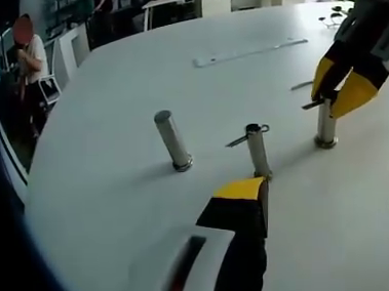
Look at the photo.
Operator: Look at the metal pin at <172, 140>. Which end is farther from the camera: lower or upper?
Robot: The lower end
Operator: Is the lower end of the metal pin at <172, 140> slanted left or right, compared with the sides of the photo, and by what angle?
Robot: Right by 25°
